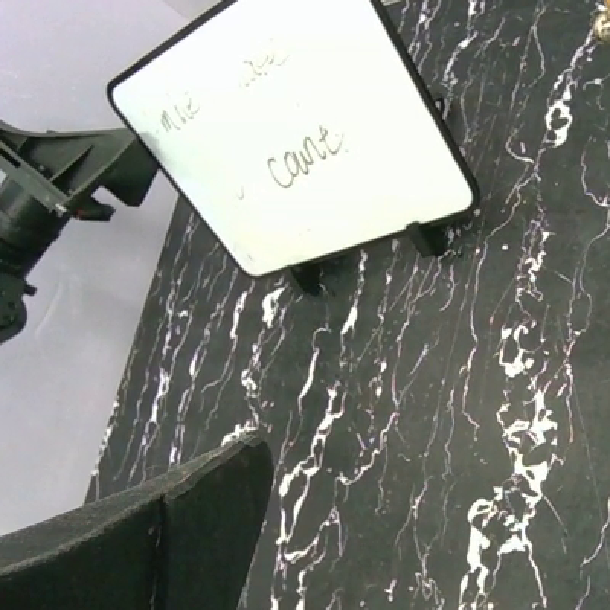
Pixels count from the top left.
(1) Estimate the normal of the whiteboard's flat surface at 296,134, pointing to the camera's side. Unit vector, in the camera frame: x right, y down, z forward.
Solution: [-0.53, 0.60, -0.60]
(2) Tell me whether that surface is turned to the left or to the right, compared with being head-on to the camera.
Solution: to the left
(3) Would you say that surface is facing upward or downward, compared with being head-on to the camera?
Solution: downward
